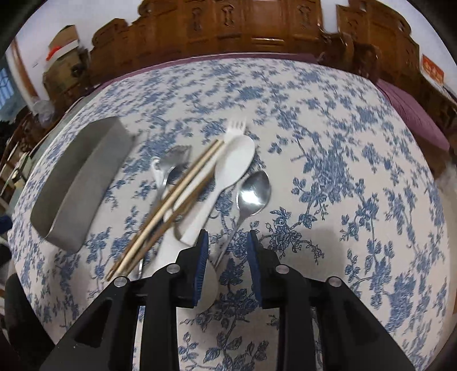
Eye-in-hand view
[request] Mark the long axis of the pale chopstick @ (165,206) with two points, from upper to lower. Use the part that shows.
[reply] (221,139) and (116,275)
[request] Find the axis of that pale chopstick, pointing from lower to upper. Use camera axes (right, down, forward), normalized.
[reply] x=0.48, y=-0.72, z=0.49
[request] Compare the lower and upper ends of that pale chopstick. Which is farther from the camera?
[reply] upper
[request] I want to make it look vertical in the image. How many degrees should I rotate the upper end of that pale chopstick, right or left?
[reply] turn it left by 37 degrees
